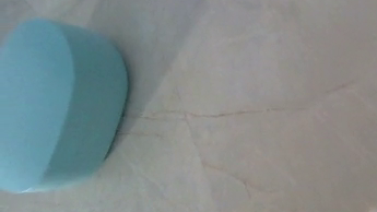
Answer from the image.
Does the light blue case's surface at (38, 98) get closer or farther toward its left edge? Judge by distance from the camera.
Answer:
farther
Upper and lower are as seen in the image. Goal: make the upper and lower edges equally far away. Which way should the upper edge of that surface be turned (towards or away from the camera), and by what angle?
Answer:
turn it towards the camera by 4°
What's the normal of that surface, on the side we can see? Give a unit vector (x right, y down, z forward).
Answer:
(-0.66, -0.03, -0.75)
